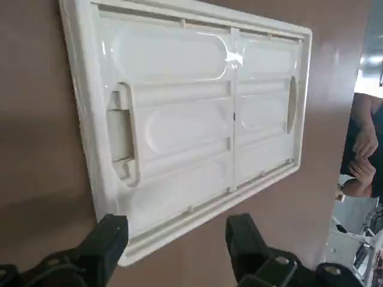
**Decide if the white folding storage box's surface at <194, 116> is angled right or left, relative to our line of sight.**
Right

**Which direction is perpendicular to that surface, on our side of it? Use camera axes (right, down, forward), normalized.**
x=0.64, y=0.18, z=-0.74

